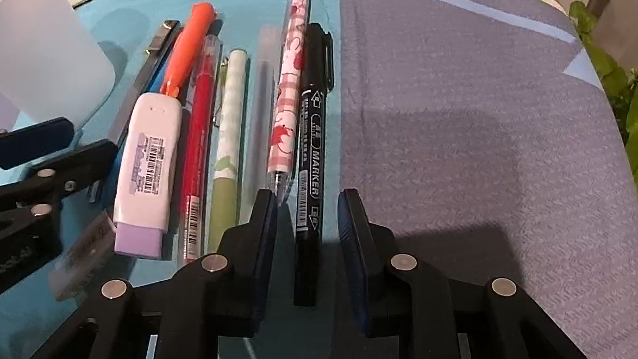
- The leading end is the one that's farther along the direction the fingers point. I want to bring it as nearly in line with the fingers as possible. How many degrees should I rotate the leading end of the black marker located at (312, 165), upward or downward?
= Turn it 42 degrees down
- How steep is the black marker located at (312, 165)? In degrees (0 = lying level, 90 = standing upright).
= 0 degrees
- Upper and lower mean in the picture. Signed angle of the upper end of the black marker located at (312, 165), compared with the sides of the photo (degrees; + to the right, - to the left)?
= 3
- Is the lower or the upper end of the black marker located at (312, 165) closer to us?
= Lower
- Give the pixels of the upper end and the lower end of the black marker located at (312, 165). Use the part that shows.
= (319, 23) and (303, 305)
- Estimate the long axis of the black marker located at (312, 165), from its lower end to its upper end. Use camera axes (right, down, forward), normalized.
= x=0.04, y=-0.93, z=0.38
